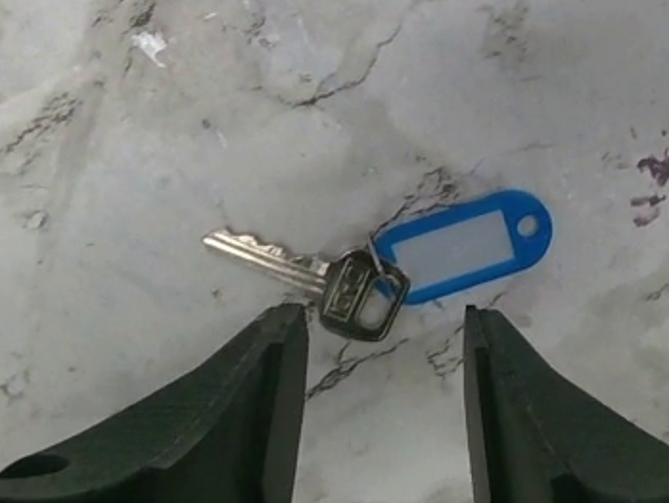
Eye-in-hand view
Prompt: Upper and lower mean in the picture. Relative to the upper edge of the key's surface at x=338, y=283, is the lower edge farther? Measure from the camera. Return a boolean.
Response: true

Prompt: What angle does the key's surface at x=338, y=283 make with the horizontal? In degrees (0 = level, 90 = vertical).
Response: 4°

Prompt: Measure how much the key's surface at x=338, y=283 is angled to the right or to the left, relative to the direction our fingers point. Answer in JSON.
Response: {"direction": "right", "degrees": 3}

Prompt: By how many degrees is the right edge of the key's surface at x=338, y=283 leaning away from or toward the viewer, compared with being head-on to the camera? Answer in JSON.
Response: {"direction": "toward", "degrees": 4}

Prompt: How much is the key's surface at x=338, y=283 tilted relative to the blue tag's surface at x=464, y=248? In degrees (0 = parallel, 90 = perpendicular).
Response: 5°

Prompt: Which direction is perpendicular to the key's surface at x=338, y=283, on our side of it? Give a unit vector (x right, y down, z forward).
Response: (-0.07, 0.21, -0.98)

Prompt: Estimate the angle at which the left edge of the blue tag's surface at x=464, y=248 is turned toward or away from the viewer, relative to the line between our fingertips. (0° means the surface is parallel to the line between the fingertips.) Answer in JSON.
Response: {"direction": "toward", "degrees": 5}

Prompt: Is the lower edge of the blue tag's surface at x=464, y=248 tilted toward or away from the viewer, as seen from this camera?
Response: away

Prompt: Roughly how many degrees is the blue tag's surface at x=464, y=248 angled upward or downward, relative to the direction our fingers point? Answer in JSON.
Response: {"direction": "up", "degrees": 36}

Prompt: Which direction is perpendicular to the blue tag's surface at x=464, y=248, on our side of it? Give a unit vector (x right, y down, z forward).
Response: (-0.01, 0.28, -0.96)

